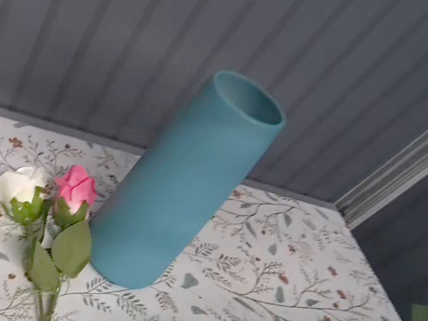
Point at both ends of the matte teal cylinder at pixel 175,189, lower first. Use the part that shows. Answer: 99,273 and 263,90
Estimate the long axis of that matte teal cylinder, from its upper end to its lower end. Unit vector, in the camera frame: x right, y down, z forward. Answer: [-0.62, 0.68, 0.38]
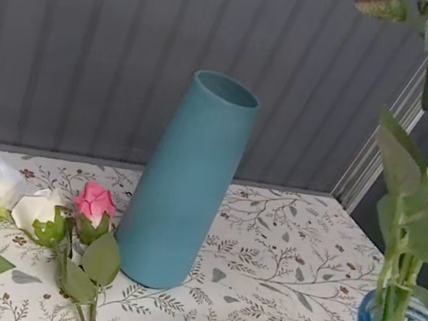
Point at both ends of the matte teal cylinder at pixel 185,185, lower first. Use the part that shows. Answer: 139,283 and 234,79
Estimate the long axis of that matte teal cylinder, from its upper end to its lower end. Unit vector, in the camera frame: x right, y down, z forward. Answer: [-0.42, 0.83, 0.36]
